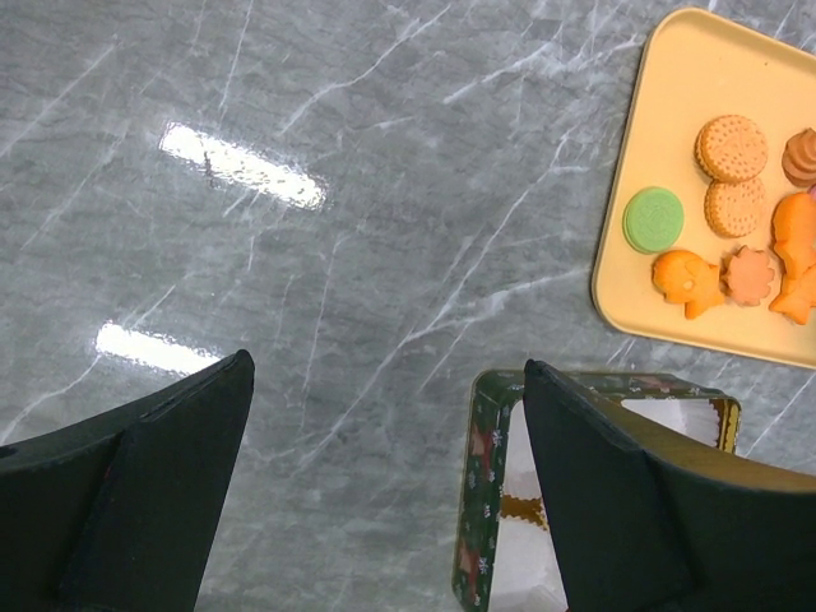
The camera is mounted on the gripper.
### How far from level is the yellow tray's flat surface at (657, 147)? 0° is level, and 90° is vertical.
0°

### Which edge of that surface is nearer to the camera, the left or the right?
The left edge

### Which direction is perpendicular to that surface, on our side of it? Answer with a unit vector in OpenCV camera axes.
[0.24, 0.11, -0.96]

